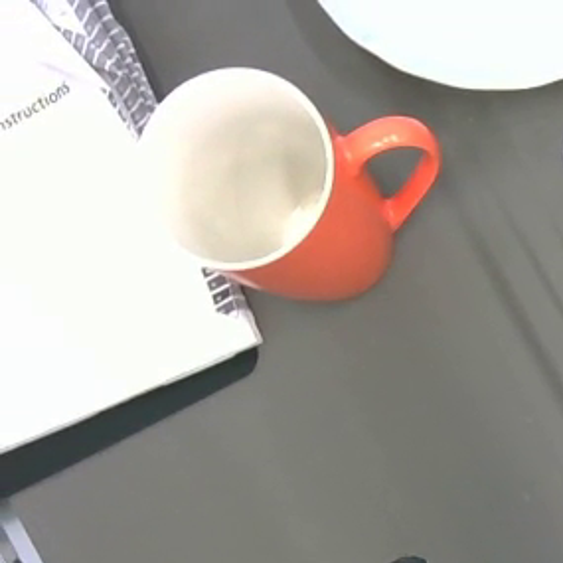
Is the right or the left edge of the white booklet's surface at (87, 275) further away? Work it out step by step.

Normal (right, down, forward): x=-0.48, y=-0.20, z=-0.85
Result: Left.

